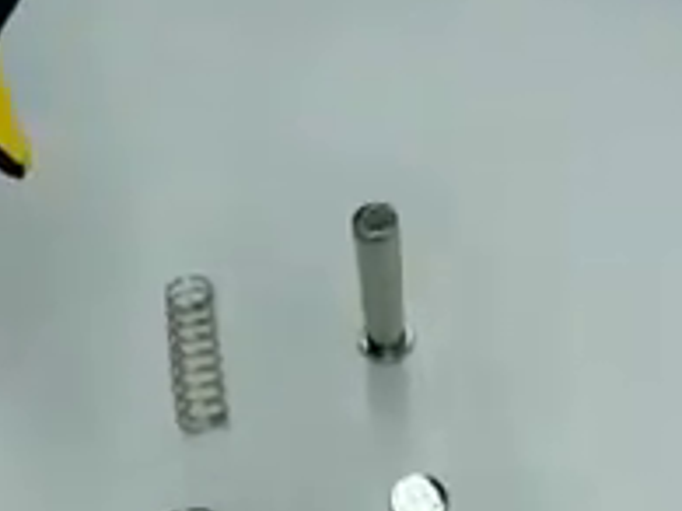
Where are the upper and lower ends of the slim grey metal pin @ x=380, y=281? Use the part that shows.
x=373, y=203 and x=388, y=359

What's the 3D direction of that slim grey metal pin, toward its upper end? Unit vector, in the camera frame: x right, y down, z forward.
(-0.10, -0.63, -0.77)

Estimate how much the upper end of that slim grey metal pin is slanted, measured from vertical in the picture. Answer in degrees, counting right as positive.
-5

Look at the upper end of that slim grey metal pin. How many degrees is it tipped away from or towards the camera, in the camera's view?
54° towards

